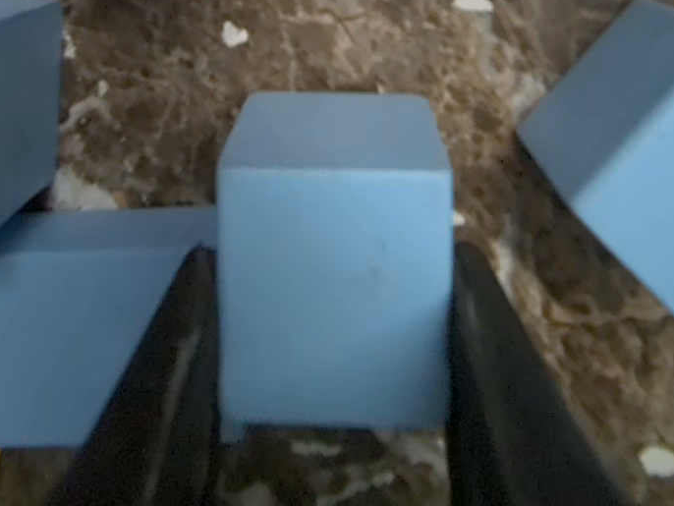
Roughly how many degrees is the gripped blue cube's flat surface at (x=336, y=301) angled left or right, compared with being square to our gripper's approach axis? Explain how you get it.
Normal (right, down, forward): x=0.00, y=0.43, z=-0.90
Fingers: x=-0.02, y=-0.80, z=0.59
Result: 2° left
